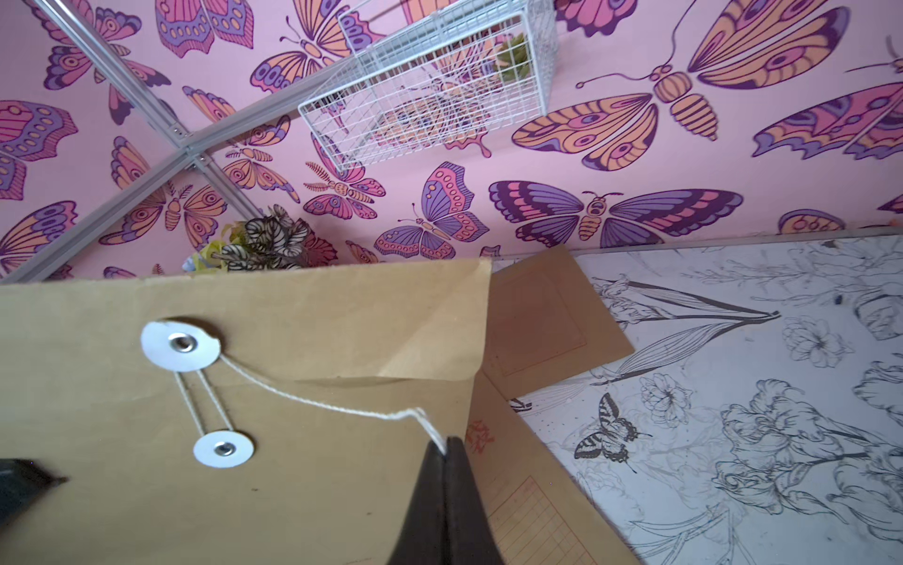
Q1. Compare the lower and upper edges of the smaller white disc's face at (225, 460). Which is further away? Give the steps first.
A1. Normal (right, down, forward): [0.23, 0.50, -0.83]
Result: Lower.

